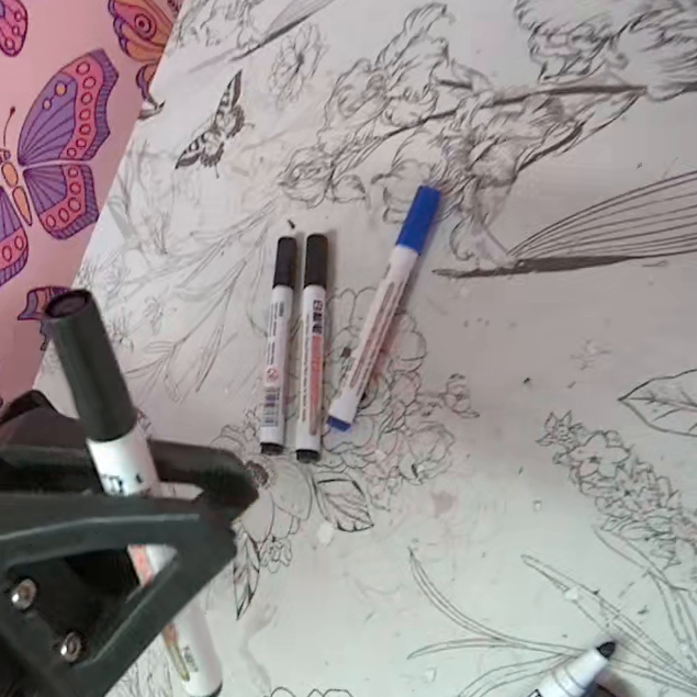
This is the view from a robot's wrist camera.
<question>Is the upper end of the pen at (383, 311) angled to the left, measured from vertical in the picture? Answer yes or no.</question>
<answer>no</answer>
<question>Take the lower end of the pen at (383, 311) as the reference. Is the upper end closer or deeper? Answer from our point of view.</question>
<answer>deeper</answer>
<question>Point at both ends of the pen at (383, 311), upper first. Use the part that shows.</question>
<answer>(431, 187) and (337, 430)</answer>
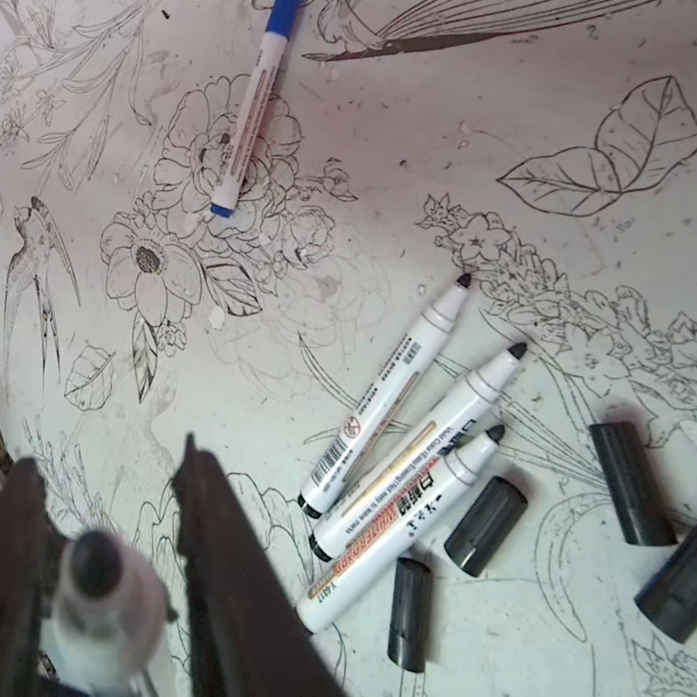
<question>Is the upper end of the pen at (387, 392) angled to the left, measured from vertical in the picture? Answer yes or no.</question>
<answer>no</answer>
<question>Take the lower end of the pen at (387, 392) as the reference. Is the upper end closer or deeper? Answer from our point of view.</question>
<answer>closer</answer>
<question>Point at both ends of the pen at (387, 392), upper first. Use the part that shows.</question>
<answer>(470, 275) and (303, 510)</answer>
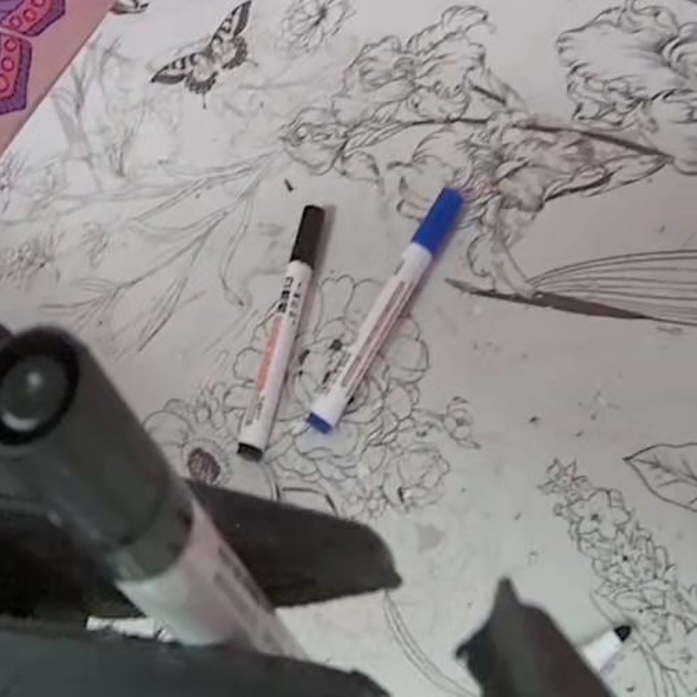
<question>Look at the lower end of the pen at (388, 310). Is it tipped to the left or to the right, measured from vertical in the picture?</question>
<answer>left</answer>
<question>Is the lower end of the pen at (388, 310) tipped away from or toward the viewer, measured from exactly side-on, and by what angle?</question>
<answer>12 deg toward</answer>
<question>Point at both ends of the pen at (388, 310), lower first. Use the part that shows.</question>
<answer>(317, 432) and (458, 190)</answer>
